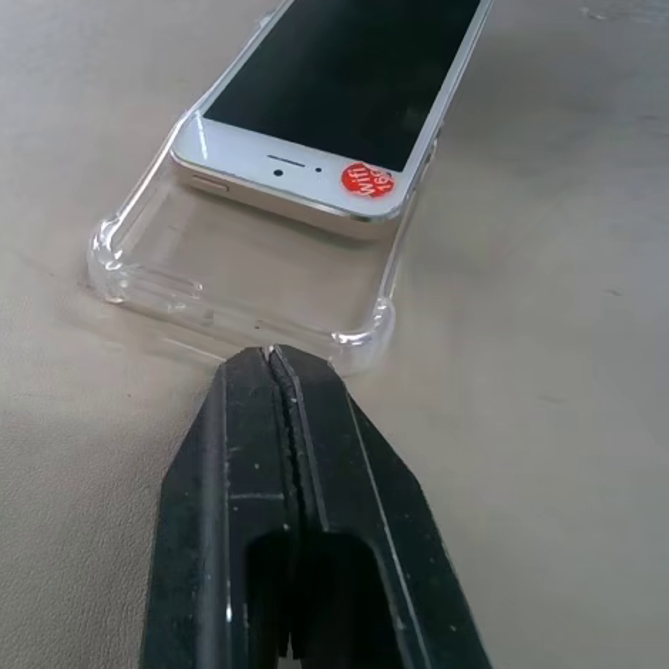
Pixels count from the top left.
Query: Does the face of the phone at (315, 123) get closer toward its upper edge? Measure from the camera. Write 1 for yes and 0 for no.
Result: 0
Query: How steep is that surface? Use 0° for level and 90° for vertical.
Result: 4 degrees
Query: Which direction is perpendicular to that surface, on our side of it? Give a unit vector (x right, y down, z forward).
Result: (0.16, -0.55, -0.82)
